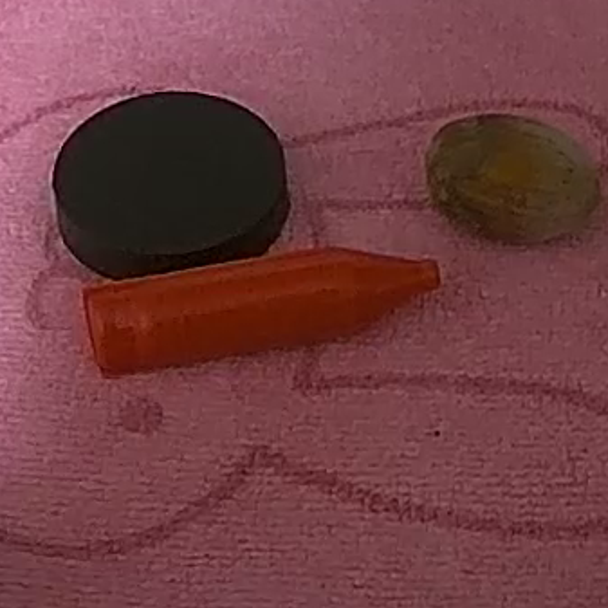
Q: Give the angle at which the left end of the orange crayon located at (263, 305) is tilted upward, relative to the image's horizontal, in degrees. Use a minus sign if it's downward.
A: -11
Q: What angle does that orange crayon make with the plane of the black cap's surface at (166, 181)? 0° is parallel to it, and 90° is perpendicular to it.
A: 1 degree
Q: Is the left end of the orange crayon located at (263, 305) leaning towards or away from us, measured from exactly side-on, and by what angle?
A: towards us by 7 degrees
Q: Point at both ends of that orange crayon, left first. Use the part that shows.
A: (87, 337) and (439, 272)
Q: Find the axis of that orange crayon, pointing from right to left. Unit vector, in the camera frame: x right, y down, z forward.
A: (-0.97, 0.18, -0.16)
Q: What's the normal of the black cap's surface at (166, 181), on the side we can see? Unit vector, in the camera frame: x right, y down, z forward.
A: (-0.02, -0.65, -0.76)
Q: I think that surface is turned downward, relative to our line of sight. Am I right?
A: no
